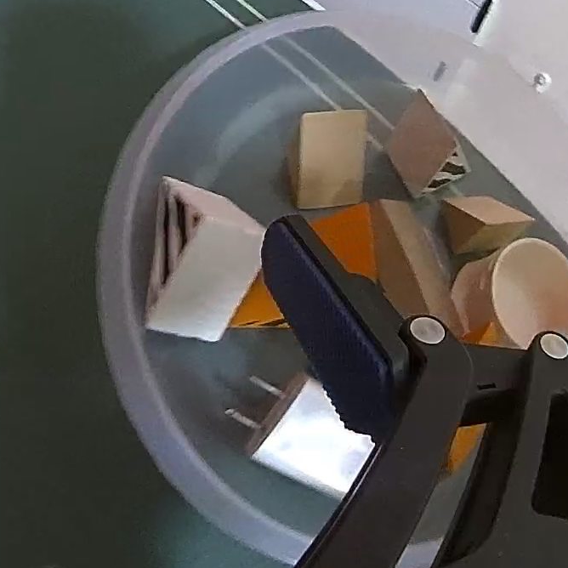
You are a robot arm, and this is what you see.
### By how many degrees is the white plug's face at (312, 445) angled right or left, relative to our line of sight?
8° right.

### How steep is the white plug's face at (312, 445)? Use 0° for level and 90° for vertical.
25°.

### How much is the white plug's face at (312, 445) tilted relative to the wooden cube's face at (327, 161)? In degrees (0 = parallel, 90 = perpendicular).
27°.

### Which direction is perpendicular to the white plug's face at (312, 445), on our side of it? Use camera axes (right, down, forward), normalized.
x=0.08, y=0.03, z=-1.00

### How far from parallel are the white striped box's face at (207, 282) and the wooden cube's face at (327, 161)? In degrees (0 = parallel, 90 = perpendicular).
14°.

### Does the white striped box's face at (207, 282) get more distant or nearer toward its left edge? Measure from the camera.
Nearer.

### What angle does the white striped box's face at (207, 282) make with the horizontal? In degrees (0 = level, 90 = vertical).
51°.

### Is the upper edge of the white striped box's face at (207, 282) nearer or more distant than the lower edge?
Nearer.

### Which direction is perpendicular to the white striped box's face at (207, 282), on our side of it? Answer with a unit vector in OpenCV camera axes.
x=0.48, y=0.48, z=-0.73

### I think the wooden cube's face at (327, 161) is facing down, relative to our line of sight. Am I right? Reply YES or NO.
YES

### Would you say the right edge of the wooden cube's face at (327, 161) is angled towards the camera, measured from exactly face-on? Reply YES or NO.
NO

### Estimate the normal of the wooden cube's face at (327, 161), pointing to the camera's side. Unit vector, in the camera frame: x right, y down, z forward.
x=0.28, y=0.43, z=-0.86

